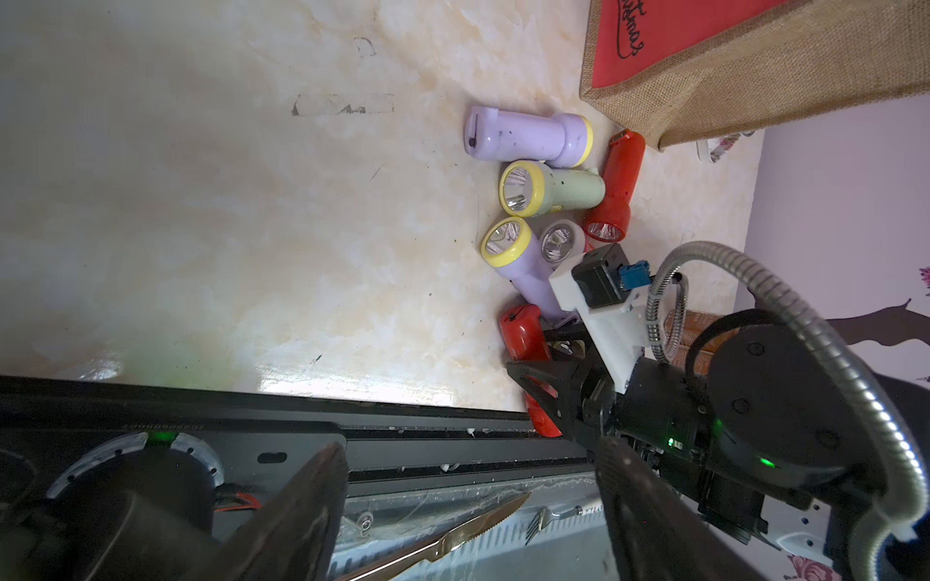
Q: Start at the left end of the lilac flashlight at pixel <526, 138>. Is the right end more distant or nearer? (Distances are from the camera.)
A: more distant
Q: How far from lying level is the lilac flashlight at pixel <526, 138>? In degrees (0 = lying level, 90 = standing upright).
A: 3°
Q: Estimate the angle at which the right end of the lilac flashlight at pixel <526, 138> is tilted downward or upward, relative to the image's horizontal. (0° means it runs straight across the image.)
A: 6° down
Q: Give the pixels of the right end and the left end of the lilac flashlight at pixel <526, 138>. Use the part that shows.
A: <592, 144> and <464, 132>
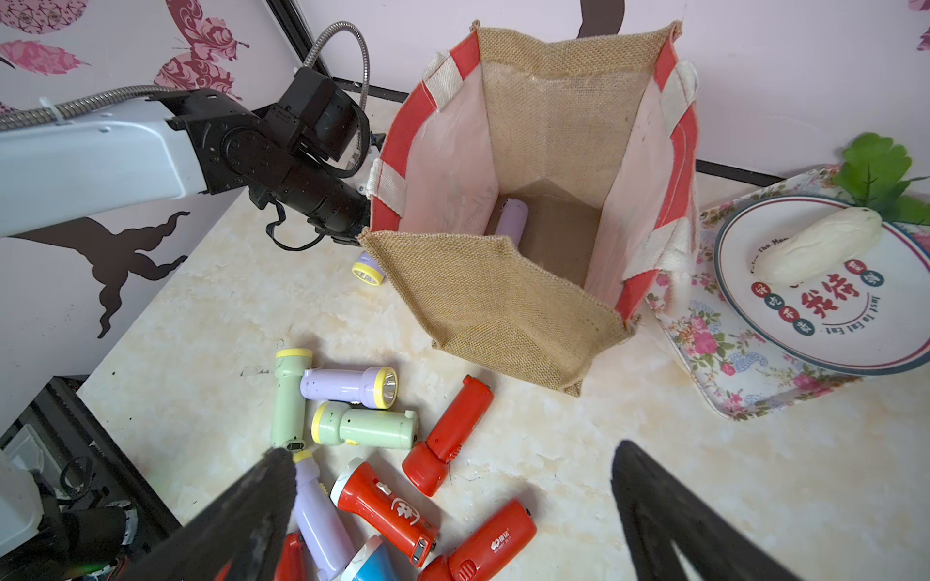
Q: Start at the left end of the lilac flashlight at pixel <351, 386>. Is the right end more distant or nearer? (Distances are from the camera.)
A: nearer
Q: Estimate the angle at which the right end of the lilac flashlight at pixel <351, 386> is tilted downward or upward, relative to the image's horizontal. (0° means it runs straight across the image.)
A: 5° down
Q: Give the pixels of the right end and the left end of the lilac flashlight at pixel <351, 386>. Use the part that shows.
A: <397, 390> and <300, 382>
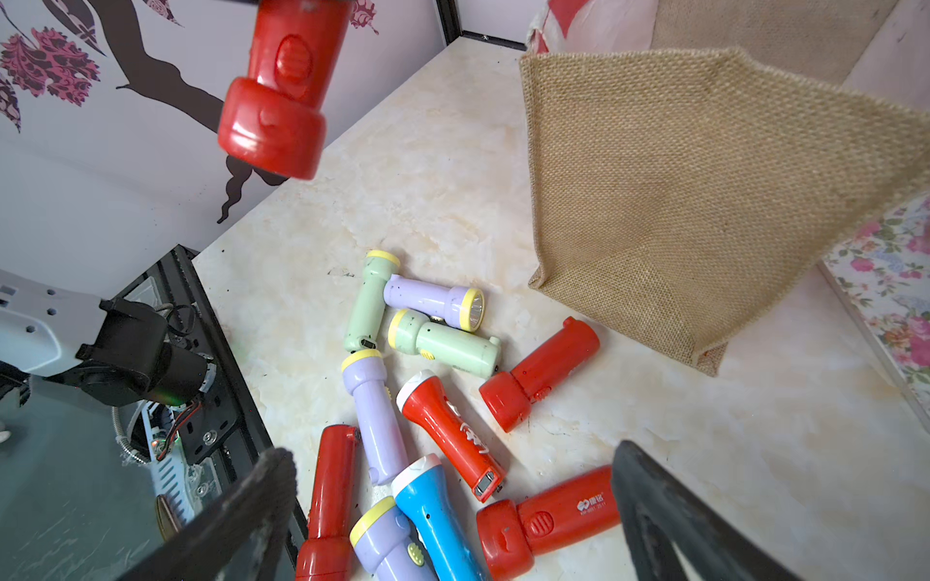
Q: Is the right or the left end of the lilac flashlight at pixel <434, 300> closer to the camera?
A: right
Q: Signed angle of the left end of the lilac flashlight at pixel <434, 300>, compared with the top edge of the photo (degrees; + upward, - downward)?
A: 16
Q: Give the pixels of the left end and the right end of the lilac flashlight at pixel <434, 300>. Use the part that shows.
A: <384, 286> and <483, 314>
